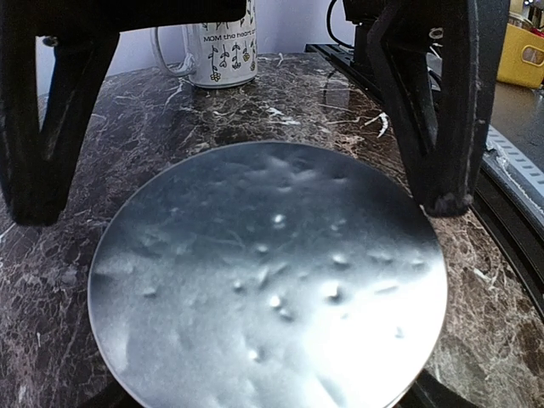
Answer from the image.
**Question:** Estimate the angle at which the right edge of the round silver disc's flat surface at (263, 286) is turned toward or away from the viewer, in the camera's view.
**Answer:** Toward by 3 degrees.

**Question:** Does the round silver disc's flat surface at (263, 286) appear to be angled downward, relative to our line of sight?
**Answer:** No.

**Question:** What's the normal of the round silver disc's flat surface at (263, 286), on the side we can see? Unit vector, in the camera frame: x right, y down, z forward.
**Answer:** x=-0.03, y=-0.69, z=-0.73

